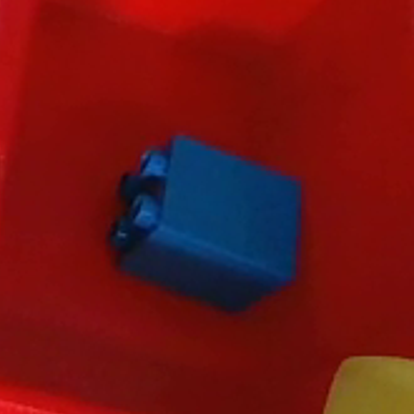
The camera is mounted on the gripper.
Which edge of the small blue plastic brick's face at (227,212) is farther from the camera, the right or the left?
the right edge
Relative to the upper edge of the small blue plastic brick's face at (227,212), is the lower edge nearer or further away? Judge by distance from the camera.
nearer
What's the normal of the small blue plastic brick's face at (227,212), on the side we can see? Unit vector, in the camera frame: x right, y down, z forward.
x=0.43, y=-0.36, z=-0.83
